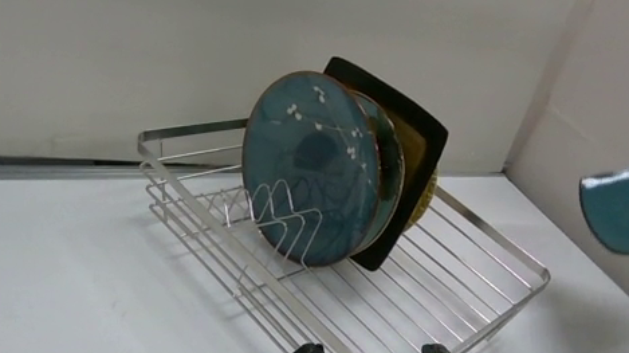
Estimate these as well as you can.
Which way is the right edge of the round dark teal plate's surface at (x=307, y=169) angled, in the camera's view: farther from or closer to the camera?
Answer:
closer
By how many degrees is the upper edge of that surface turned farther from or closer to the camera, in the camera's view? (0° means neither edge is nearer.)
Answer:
8° closer
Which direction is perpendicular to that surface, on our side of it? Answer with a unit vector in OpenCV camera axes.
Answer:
x=-0.71, y=0.10, z=-0.69
